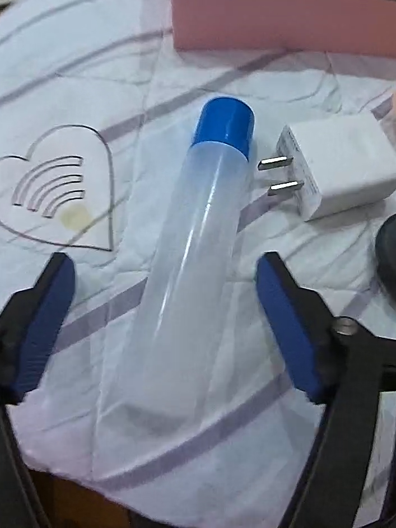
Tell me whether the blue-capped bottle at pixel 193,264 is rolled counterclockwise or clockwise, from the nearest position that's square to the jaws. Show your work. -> Ends: upper 225,96; lower 153,429
Axis, lower to upper (right, down, forward): x=0.20, y=-0.97, z=0.13
Fingers: x=-0.10, y=-0.52, z=0.85
Result: clockwise
